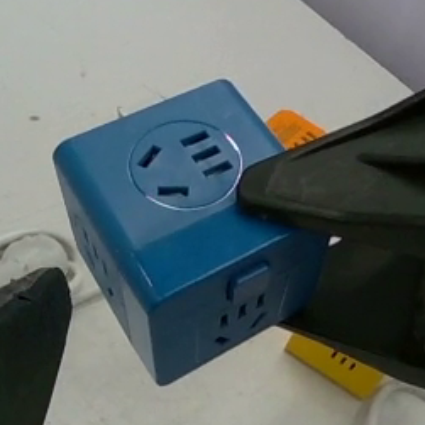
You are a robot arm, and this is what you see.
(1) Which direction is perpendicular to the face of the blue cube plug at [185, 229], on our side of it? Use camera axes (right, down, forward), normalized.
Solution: [0.01, -0.55, -0.83]
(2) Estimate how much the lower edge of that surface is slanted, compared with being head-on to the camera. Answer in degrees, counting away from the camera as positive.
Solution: -32
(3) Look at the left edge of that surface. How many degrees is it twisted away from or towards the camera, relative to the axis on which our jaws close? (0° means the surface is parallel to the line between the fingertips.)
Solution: 5° towards the camera
